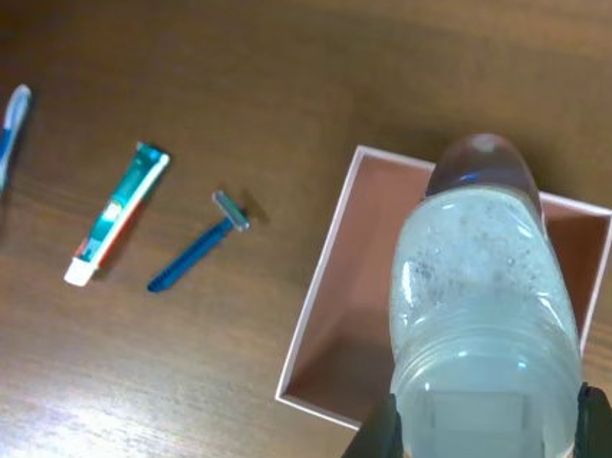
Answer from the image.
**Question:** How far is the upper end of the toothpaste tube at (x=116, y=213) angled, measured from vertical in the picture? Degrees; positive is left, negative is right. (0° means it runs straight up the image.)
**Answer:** -33

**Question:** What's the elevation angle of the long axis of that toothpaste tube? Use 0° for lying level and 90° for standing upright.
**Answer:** 5 deg.

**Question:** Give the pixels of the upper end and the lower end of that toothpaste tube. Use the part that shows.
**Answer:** (x=157, y=149) and (x=71, y=283)

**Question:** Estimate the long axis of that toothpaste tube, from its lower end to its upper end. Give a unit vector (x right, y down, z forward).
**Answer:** x=0.47, y=-0.88, z=0.08

